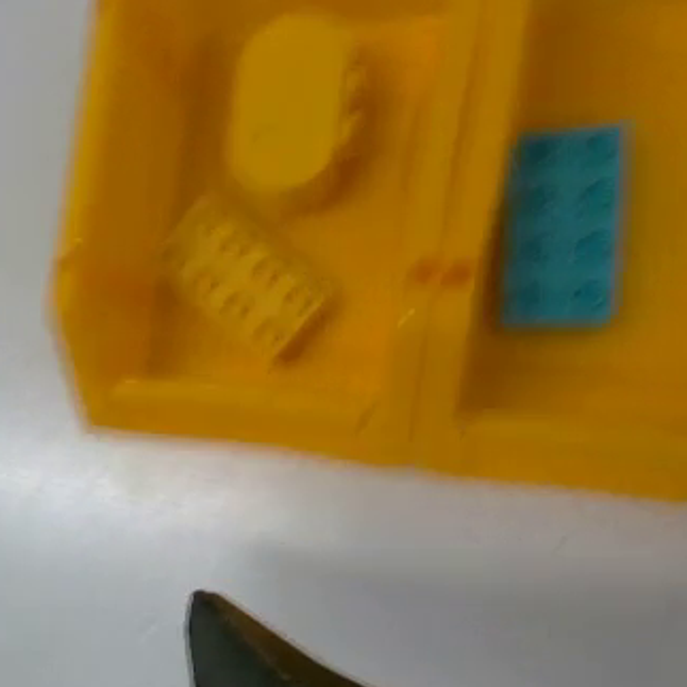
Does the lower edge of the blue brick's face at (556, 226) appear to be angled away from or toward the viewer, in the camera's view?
toward the viewer
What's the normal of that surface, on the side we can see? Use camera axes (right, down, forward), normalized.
(-0.12, -0.19, -0.97)
